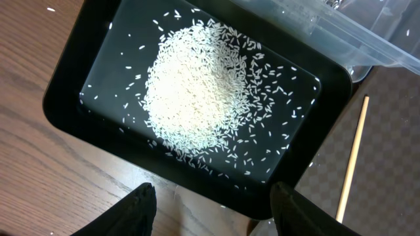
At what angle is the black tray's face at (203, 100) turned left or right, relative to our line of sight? right by 1°
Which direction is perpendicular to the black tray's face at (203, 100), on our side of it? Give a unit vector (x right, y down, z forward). [0.04, 0.16, -0.99]
